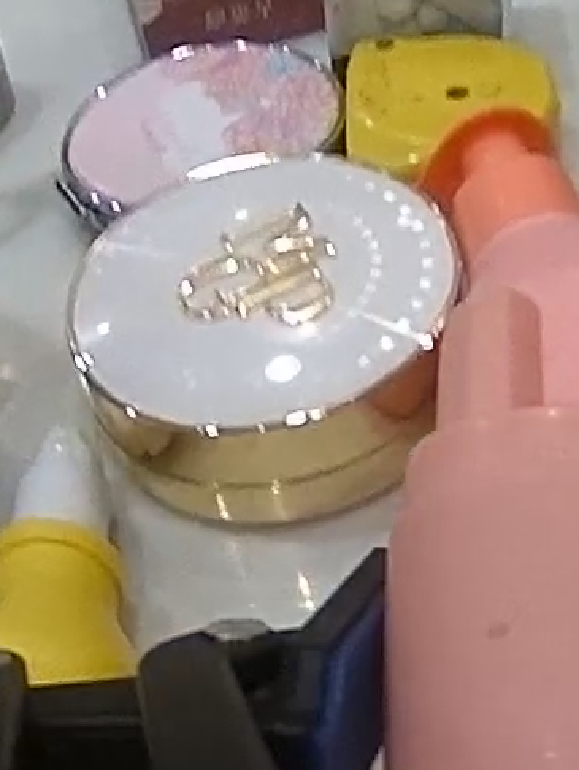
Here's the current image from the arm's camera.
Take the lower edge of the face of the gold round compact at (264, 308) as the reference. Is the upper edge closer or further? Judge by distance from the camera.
Further
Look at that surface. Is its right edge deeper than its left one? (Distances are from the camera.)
No
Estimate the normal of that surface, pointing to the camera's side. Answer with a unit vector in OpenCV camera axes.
[-0.19, -0.65, -0.73]
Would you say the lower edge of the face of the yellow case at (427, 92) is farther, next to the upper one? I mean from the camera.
No
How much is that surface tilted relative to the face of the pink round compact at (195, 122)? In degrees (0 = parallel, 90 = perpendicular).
2 degrees
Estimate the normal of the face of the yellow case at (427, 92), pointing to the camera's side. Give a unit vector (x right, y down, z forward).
[-0.16, -0.68, -0.71]
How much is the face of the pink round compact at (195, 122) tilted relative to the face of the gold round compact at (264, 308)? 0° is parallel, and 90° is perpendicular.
1 degree
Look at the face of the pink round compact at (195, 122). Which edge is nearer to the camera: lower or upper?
Lower
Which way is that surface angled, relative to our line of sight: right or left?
Left
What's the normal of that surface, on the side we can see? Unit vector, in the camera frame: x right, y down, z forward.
[-0.19, -0.67, -0.72]
